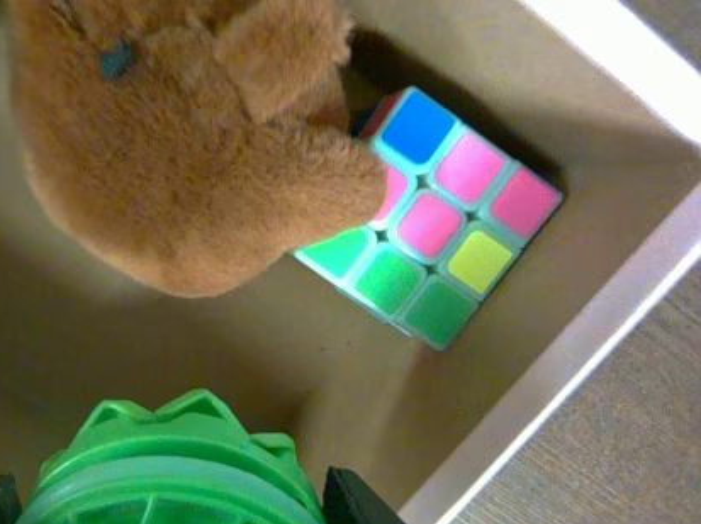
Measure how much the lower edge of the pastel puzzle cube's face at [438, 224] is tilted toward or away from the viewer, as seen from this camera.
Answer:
away by 6 deg
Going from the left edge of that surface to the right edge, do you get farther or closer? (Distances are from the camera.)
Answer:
farther
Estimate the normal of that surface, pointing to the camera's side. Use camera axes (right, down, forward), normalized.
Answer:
x=0.28, y=0.16, z=-0.95
